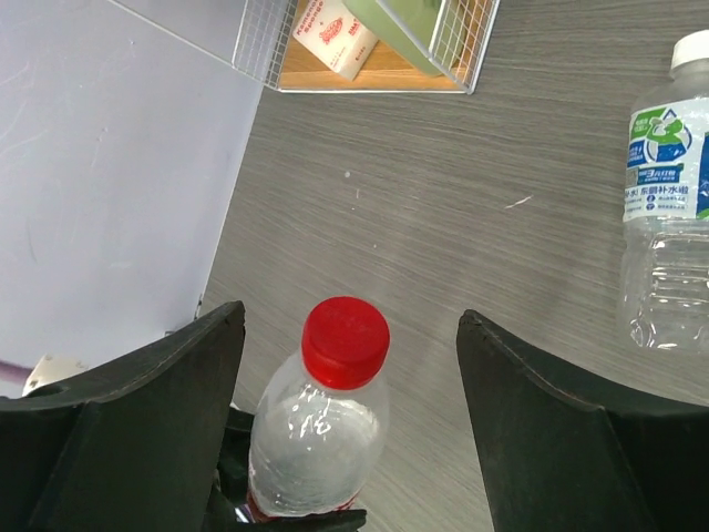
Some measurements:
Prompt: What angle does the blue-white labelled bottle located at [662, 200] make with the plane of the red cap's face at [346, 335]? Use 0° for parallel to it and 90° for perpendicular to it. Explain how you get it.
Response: Ends: upper [669, 38]; lower [656, 349]
Axis, lower to upper (right, down, forward): x=0.06, y=-1.00, z=0.02
Other normal: x=0.12, y=-0.61, z=-0.78
Result: 37 deg

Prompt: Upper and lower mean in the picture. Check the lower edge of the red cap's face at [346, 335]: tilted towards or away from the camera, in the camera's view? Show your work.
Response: Normal (right, down, forward): x=0.12, y=-0.61, z=-0.78
Result: towards the camera

